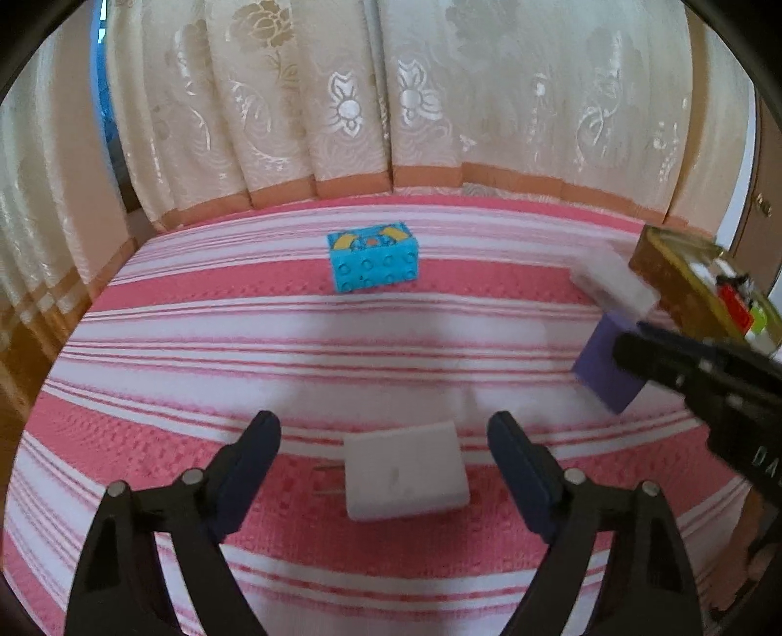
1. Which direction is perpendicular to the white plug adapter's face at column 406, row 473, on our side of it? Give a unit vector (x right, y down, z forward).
[-0.05, -0.71, -0.71]
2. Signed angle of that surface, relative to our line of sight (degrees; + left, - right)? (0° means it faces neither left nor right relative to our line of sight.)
0
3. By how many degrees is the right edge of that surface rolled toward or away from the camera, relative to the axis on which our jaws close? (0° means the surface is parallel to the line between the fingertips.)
5 degrees toward
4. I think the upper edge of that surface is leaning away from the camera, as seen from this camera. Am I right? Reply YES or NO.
YES
